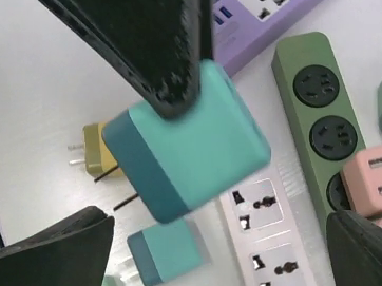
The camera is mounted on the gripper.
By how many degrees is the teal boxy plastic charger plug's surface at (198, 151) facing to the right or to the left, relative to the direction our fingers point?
6 deg left

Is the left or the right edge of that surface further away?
left

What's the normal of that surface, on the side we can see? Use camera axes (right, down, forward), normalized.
x=-0.17, y=0.18, z=-0.97

